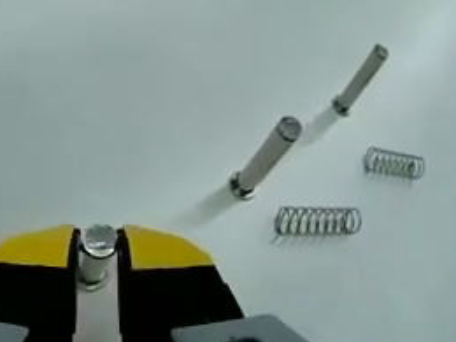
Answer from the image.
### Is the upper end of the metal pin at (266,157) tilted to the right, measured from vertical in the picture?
yes

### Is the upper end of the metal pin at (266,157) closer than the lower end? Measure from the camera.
yes

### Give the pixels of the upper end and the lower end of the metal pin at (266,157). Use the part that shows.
(296,119) and (234,194)

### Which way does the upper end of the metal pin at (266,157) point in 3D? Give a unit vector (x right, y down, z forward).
[0.34, -0.46, -0.82]

